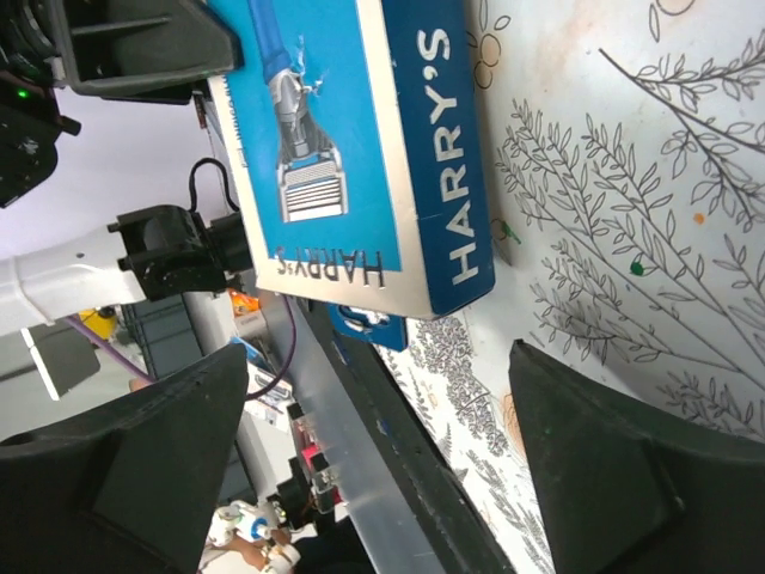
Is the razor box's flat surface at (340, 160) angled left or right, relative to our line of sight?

left

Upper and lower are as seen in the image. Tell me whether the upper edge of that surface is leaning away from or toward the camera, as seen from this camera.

toward

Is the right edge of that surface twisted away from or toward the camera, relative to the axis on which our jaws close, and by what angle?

toward by 49 deg

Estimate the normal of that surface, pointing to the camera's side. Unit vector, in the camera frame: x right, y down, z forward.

[-0.76, 0.26, -0.60]

